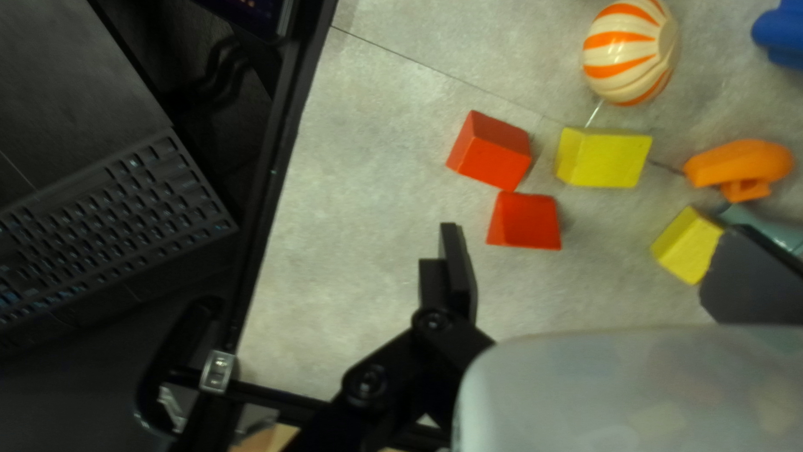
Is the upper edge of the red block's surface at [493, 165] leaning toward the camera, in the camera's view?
yes
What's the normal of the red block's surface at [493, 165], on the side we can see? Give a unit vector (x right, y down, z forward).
x=0.02, y=0.49, z=-0.87
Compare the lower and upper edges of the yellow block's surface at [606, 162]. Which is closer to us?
upper
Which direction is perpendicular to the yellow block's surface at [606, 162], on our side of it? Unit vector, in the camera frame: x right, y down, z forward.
x=0.00, y=0.50, z=-0.87
